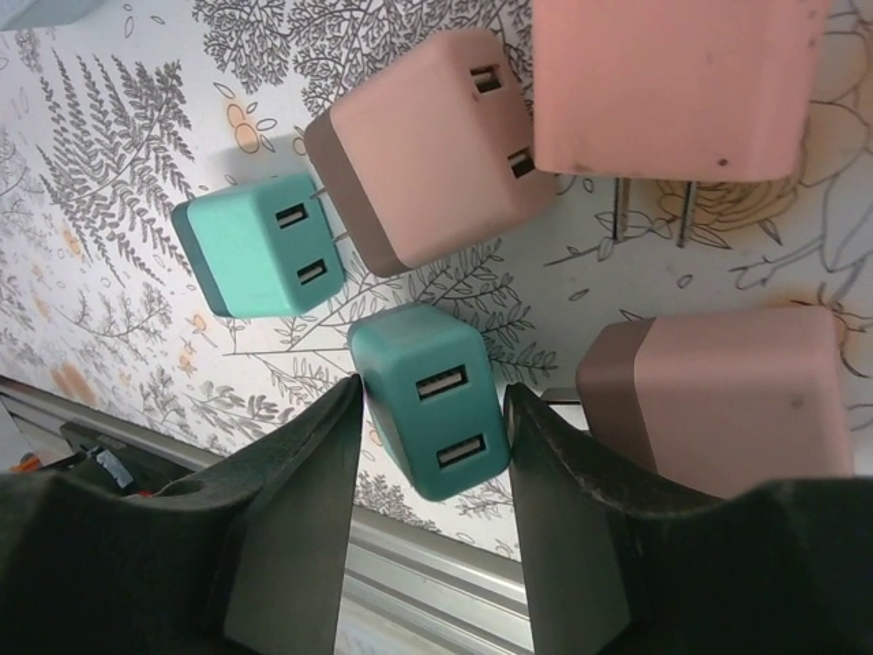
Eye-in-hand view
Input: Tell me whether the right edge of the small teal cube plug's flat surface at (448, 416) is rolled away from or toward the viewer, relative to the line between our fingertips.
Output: away from the viewer
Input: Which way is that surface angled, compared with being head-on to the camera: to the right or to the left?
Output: to the right
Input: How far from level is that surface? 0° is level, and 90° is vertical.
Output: 51 degrees
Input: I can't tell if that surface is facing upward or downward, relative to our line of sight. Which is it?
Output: downward
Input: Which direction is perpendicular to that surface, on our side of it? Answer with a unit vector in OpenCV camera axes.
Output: (0.24, 0.21, -0.95)
